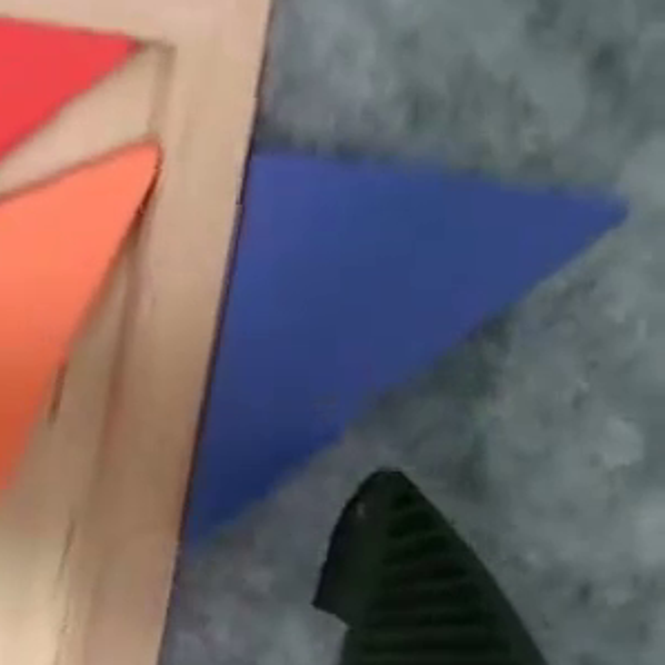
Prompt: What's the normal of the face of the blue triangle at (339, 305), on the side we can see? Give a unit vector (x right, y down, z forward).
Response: [0.39, 0.21, -0.90]

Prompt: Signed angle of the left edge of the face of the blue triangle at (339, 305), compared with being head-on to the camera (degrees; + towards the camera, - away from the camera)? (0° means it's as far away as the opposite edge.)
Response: 24

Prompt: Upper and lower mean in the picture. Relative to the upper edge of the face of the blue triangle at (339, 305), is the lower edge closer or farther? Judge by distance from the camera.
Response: farther

